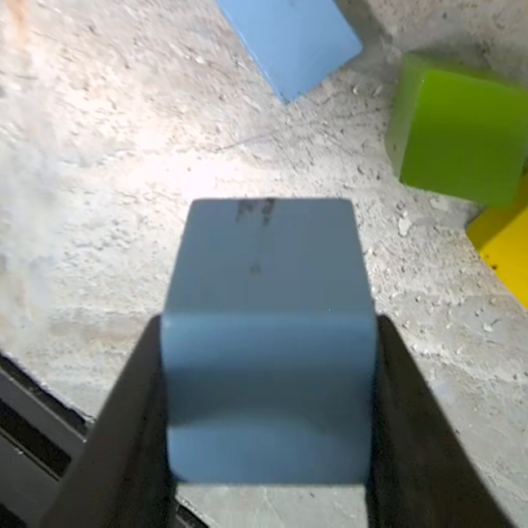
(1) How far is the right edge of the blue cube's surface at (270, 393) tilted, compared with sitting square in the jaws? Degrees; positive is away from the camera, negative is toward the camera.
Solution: -2
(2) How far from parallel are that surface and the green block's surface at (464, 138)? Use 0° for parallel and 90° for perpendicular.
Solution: 3°
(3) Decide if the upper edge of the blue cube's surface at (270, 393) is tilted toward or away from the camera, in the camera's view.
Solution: Toward
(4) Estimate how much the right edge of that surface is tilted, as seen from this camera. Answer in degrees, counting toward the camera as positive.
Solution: 2
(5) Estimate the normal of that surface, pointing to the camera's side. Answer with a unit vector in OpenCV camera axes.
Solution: x=-0.03, y=0.48, z=-0.88
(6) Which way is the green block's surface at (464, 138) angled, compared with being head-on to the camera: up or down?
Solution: Down
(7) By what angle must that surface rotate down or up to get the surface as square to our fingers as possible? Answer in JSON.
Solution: {"turn": "down", "degrees": 19}
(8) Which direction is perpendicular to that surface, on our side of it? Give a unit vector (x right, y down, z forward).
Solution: x=-0.08, y=0.48, z=-0.87
